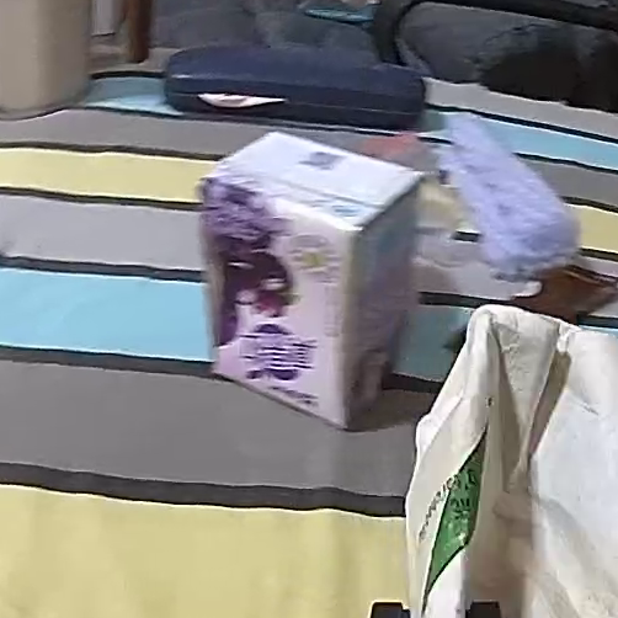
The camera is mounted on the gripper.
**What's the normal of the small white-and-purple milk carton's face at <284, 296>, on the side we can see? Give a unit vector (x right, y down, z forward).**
[-0.54, 0.51, -0.67]

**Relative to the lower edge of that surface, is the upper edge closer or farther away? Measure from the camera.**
Closer

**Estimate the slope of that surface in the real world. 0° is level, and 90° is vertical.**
86°

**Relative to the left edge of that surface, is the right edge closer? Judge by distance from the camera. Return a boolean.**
True

